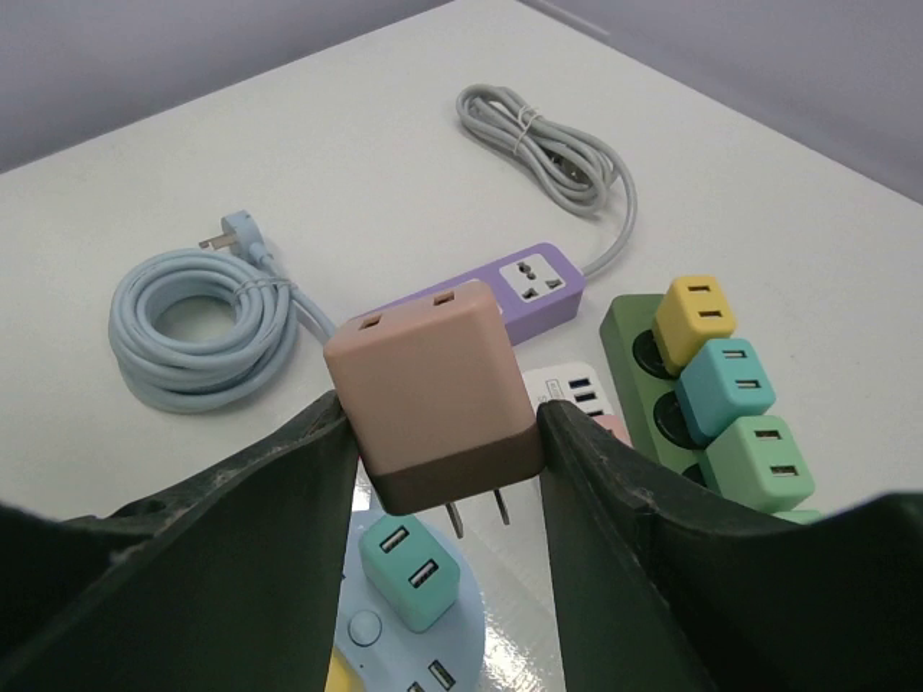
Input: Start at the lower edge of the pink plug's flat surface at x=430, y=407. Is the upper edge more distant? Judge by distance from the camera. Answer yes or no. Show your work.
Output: Normal (right, down, forward): (0.03, 0.18, -0.98)
Result: No
